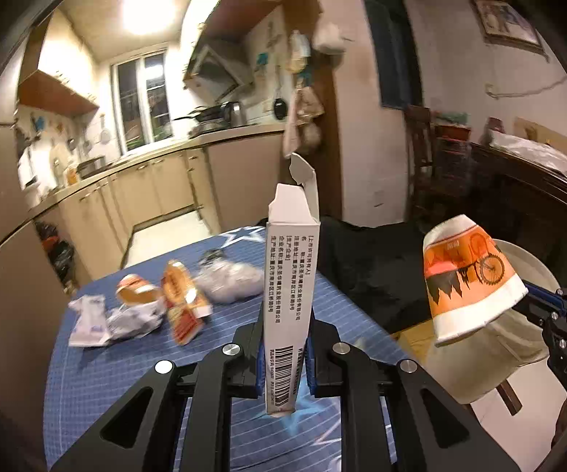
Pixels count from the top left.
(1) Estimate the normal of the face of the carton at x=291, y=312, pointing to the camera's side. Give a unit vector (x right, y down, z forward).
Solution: x=0.23, y=0.20, z=-0.95
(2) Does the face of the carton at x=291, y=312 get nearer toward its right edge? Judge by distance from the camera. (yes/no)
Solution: no
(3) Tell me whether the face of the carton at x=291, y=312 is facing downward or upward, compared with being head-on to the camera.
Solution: down
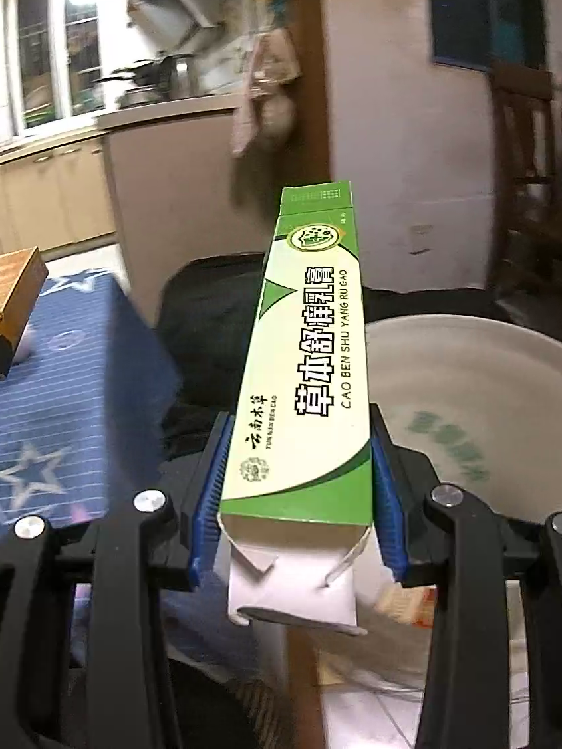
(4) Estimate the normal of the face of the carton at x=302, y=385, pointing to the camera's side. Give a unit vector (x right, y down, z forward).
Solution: x=-0.08, y=-0.62, z=-0.78
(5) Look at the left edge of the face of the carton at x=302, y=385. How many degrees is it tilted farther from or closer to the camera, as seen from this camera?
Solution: farther by 3°
